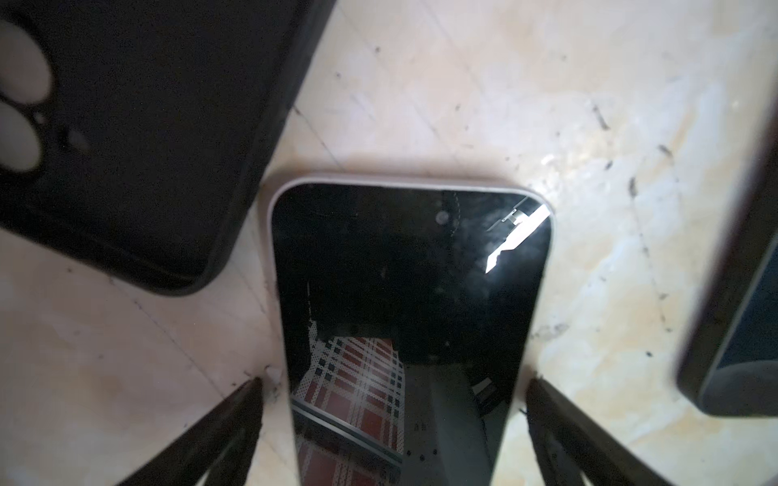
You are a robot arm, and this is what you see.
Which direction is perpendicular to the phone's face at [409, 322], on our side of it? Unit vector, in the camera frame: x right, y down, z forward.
x=-0.03, y=0.37, z=-0.93
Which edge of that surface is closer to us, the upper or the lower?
the upper edge
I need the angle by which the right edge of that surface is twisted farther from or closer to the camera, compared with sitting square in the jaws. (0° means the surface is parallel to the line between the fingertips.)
closer to the camera by 1°
